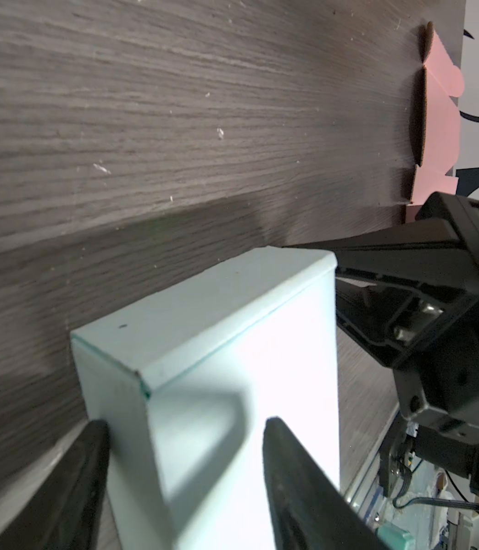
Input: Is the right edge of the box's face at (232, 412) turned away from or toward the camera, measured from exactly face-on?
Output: Away from the camera
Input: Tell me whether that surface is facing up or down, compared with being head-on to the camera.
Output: Down
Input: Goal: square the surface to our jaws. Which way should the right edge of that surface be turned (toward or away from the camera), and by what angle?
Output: Turn it toward the camera by 40 degrees
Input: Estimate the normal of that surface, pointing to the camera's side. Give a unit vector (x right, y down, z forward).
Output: (0.78, 0.10, -0.62)
